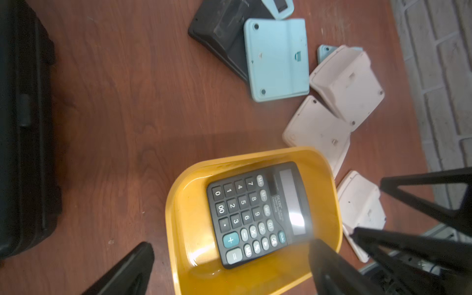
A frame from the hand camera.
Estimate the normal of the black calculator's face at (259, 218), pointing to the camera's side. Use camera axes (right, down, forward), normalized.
[0.27, -0.12, -0.96]
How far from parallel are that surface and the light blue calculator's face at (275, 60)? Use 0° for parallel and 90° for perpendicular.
10 deg
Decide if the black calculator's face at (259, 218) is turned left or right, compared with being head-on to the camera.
Right
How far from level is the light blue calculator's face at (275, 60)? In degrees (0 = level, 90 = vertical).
12 deg
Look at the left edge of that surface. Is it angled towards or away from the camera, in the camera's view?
Towards the camera
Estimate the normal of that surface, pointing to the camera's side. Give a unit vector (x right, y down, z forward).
[0.31, 0.05, -0.95]
